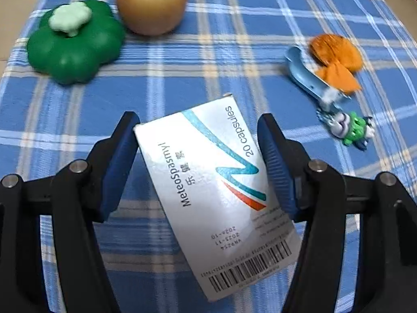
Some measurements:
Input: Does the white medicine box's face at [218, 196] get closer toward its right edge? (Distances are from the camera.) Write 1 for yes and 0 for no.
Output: 0
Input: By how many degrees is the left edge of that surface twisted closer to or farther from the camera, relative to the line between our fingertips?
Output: Closer to the camera by 5°
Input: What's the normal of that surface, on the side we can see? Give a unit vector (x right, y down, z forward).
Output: x=0.12, y=-0.14, z=-0.98
